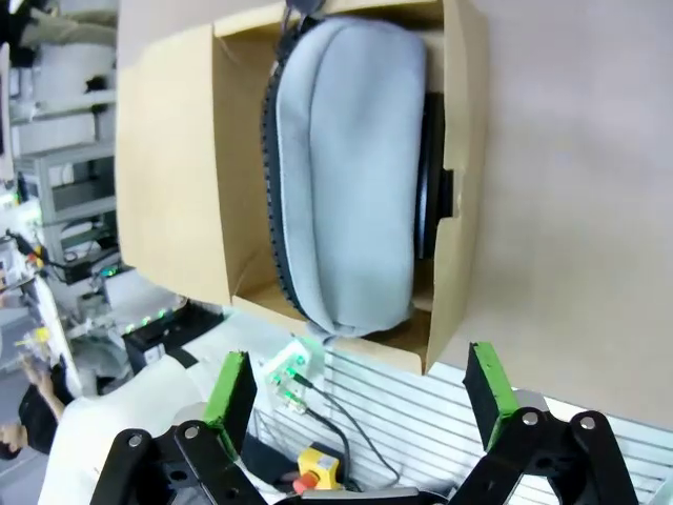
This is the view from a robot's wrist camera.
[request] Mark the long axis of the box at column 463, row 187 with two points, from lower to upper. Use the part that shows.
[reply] column 438, row 373 and column 468, row 0
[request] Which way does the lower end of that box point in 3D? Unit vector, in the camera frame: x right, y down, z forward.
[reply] [0.00, 0.94, 0.35]
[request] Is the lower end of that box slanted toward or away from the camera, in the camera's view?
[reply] Away.
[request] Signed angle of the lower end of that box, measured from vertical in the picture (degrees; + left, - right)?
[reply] 5
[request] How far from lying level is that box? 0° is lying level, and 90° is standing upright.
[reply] 0 degrees.
